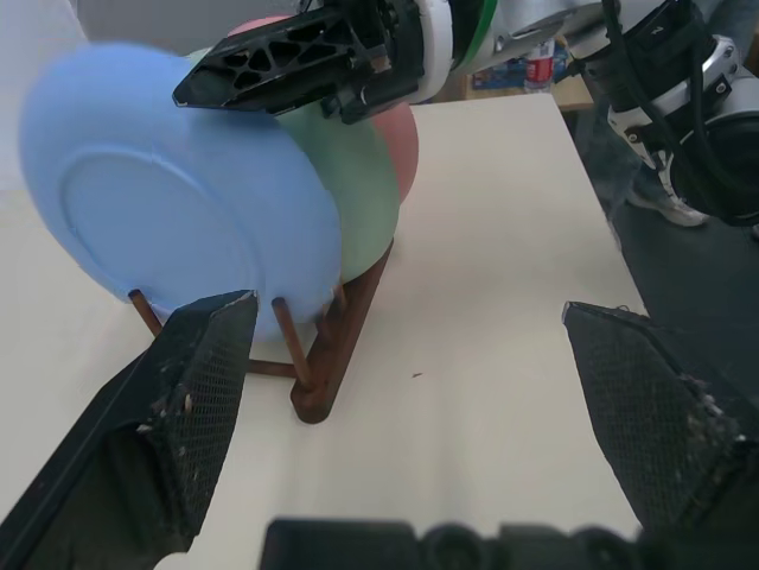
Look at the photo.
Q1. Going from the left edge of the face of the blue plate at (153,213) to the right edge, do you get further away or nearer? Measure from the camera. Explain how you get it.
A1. Normal (right, down, forward): (-0.24, 0.68, -0.69)
Result: Nearer

